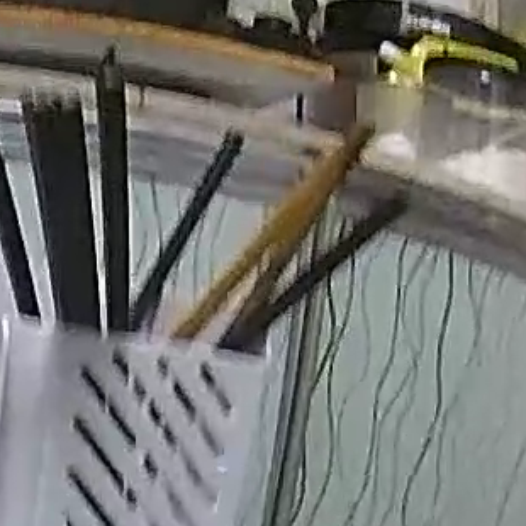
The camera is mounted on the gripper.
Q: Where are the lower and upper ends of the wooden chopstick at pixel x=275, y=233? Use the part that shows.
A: x=179, y=341 and x=369, y=129
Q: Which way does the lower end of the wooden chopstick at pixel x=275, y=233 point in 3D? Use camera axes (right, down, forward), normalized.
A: [-0.65, 0.75, 0.07]
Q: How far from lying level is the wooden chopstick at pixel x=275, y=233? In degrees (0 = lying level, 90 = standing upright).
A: 59°
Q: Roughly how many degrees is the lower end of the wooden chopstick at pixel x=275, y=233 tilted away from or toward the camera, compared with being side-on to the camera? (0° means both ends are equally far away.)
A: 2° away
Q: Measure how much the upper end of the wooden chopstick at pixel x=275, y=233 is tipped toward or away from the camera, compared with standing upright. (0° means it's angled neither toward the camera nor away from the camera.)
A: 7° toward
